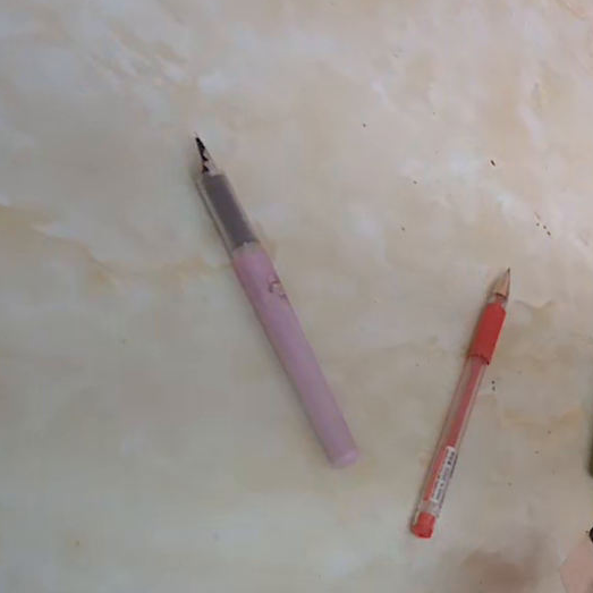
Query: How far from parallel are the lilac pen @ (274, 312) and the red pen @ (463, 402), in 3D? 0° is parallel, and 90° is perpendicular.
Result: 50 deg
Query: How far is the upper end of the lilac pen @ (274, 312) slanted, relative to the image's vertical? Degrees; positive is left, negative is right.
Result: 26
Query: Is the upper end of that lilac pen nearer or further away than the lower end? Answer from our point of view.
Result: Further away
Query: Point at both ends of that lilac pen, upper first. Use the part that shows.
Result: (190, 139) and (349, 464)
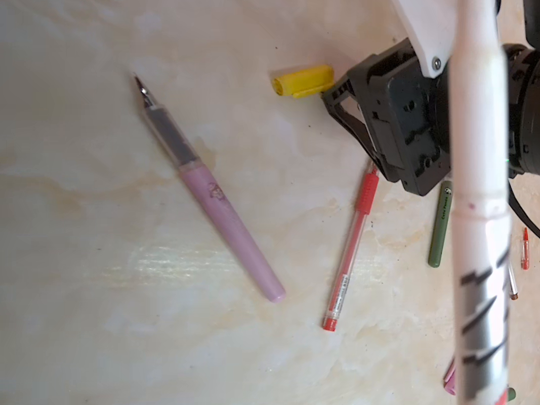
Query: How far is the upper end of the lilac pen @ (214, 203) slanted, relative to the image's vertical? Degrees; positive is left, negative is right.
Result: 34
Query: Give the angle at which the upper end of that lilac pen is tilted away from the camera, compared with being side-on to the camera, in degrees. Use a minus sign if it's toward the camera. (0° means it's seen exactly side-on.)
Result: 0
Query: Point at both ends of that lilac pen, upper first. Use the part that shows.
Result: (129, 76) and (280, 301)
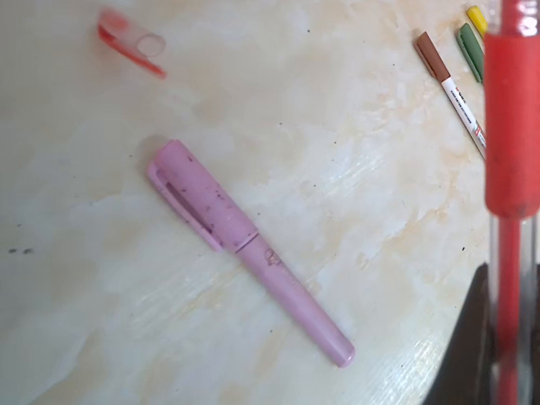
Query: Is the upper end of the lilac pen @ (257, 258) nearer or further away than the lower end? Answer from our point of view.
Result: Nearer
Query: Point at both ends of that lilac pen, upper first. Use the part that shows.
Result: (154, 150) and (353, 358)
